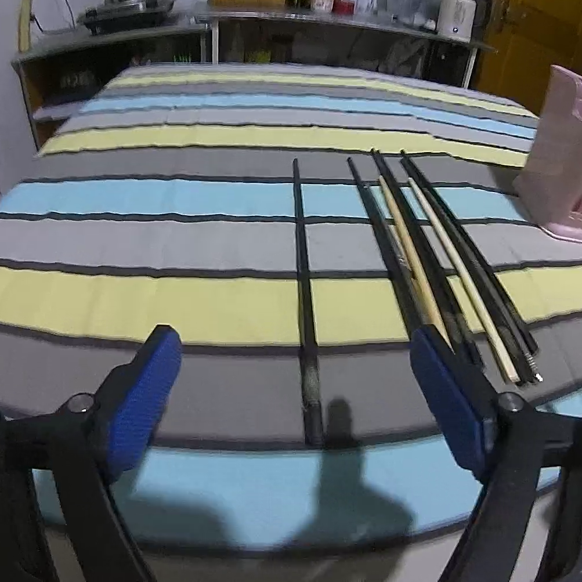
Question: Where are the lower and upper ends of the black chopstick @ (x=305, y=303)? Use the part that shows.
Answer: (x=314, y=447) and (x=295, y=158)

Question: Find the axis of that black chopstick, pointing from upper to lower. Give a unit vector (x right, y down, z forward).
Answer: x=0.03, y=0.78, z=-0.62

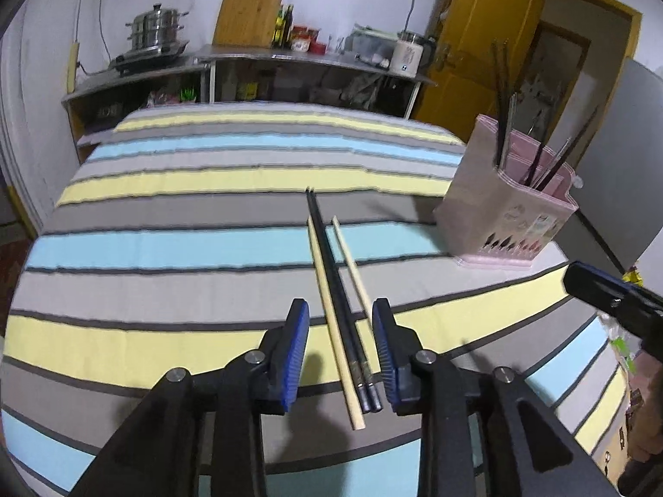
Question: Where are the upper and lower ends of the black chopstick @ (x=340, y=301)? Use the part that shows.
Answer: (x=309, y=188) and (x=373, y=413)

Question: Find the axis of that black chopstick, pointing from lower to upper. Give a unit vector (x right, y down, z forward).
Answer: x=-0.22, y=-0.76, z=0.61

